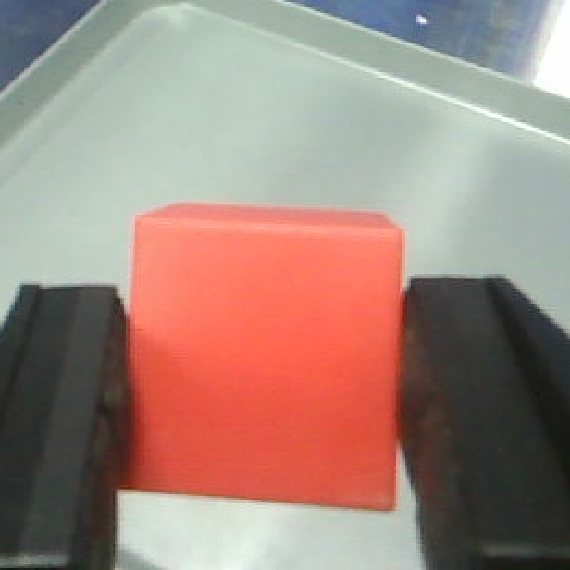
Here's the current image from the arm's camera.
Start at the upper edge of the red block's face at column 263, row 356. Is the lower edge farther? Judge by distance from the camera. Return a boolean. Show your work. Normal (right, down, forward): (0.00, 0.22, -0.97)
Result: true
